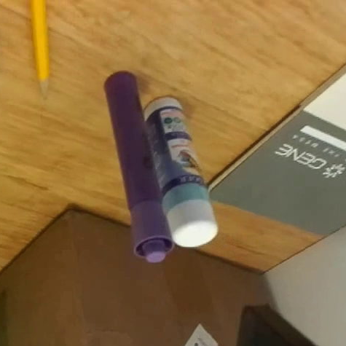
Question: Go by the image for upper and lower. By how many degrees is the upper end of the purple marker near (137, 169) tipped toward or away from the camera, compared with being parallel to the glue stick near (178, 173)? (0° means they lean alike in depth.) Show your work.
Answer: Ends: upper (117, 72); lower (157, 262)
Axis, lower to upper (right, down, forward): (-0.20, -0.75, 0.63)
Other ends: upper (157, 99); lower (199, 246)
Other axis, lower to upper: (-0.23, -0.77, 0.59)
Result: away from the camera by 3 degrees

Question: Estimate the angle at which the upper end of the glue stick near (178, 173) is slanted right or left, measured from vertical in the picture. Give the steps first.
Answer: Ends: upper (157, 99); lower (199, 246)
Result: left by 16 degrees

